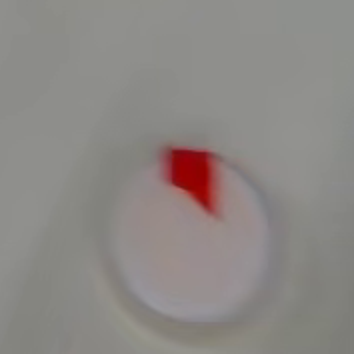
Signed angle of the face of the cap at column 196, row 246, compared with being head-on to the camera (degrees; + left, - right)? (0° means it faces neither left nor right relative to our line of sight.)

1

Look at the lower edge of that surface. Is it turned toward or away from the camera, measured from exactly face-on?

toward

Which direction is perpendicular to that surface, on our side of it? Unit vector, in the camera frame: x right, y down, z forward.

(-0.05, -0.27, -0.96)

